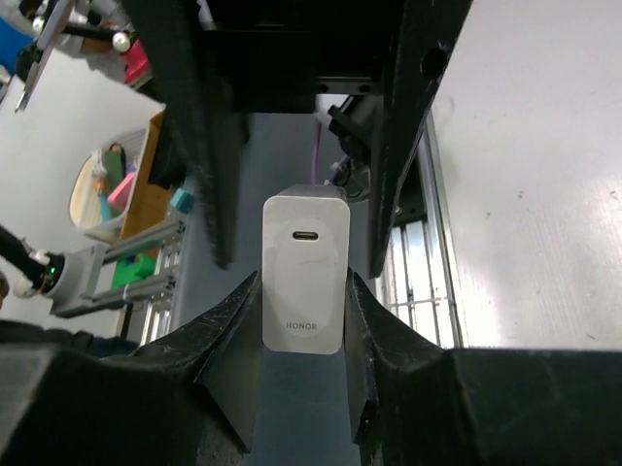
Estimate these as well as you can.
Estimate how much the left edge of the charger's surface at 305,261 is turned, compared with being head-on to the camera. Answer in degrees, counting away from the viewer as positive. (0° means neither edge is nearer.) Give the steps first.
Normal (right, down, forward): x=-0.07, y=0.15, z=-0.99
Result: 5

